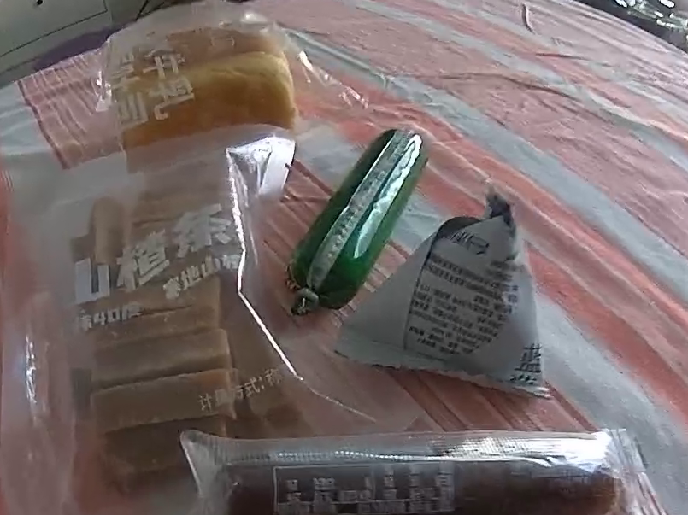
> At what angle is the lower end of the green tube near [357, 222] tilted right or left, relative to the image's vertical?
31 degrees left
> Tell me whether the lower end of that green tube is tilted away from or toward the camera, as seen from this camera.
Toward
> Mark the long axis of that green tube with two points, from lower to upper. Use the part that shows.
[301, 317] and [415, 130]
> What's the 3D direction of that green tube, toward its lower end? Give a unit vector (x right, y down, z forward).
(-0.37, 0.65, -0.66)
